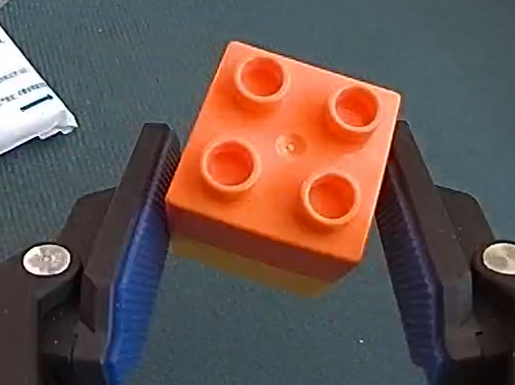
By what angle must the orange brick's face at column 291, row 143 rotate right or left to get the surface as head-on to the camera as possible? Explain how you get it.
Normal (right, down, forward): x=0.06, y=-0.28, z=-0.96
Result: turn it 6° left
